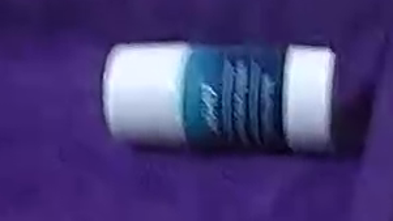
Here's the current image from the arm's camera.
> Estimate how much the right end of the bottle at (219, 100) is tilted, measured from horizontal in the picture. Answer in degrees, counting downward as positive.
2
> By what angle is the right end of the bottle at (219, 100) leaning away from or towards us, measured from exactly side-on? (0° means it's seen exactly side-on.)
12 degrees towards
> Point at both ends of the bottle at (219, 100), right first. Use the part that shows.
(335, 106) and (103, 98)
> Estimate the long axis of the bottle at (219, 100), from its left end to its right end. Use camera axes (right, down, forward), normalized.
[0.97, 0.03, -0.22]
